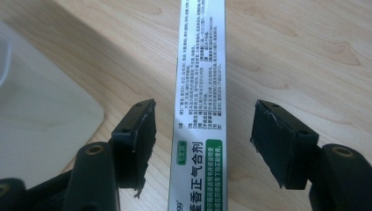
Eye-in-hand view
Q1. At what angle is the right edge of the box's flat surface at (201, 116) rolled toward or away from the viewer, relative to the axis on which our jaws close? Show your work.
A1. Normal (right, down, forward): [-0.08, -0.25, -0.96]
Line between the fingertips: [1.00, 0.01, 0.01]
Result: toward by 5 degrees

